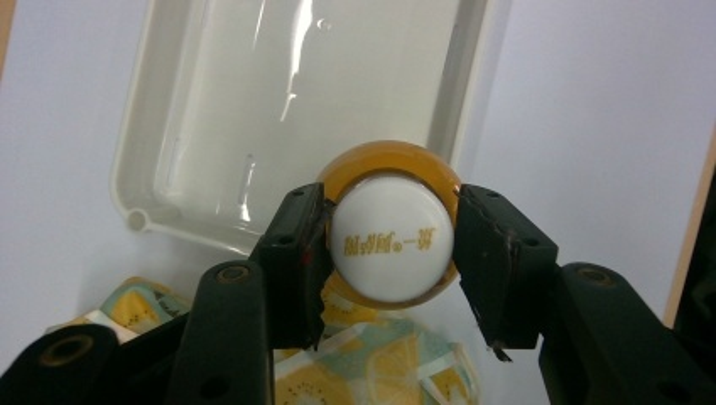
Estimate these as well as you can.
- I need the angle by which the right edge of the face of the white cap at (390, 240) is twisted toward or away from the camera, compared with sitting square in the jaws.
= 3 deg toward
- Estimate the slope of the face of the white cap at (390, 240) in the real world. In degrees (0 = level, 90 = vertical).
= 3 deg
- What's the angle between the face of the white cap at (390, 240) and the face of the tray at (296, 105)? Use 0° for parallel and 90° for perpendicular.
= 3 deg
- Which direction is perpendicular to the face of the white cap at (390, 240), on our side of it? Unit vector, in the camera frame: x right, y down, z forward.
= [-0.05, 0.06, -1.00]
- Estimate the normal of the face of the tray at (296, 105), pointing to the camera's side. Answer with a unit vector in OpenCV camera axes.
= [-0.07, 0.02, -1.00]
